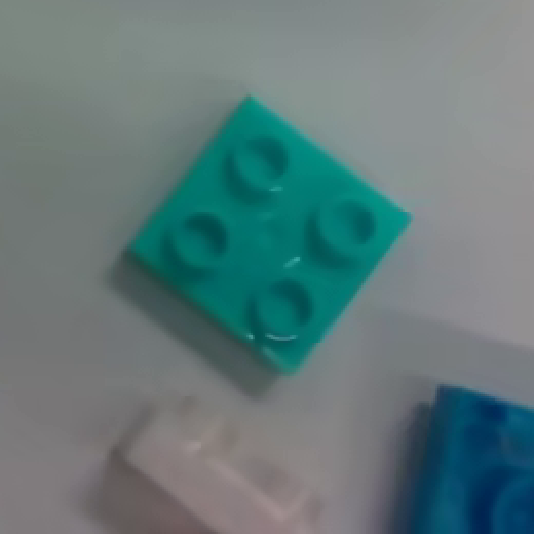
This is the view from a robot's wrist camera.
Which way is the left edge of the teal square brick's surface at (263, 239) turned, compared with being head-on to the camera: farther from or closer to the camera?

Closer to the camera

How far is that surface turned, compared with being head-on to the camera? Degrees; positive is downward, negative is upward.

-3

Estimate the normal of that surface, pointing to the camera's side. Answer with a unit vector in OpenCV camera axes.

x=0.17, y=-0.03, z=-0.98

